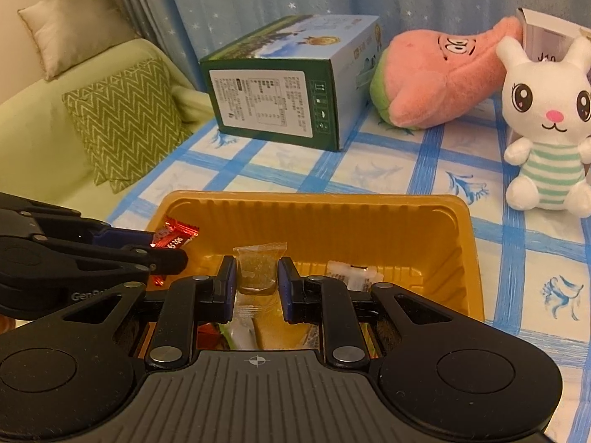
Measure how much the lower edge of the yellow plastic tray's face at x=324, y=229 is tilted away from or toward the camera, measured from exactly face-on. away from the camera by 38 degrees
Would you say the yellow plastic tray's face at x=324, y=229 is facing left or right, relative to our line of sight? left
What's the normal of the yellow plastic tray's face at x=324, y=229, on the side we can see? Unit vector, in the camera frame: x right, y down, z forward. [-0.23, 0.59, -0.78]
